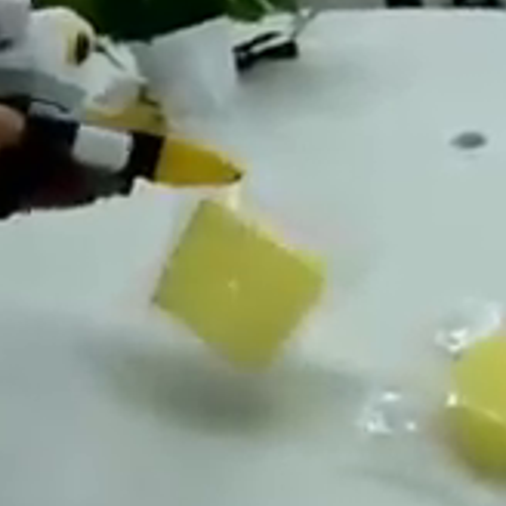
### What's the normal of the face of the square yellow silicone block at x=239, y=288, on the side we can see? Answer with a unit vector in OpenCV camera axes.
x=-0.18, y=0.12, z=-0.98

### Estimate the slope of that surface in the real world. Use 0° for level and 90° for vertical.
64°.

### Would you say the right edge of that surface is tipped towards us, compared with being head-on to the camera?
Yes.

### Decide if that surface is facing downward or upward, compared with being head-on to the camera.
Downward.

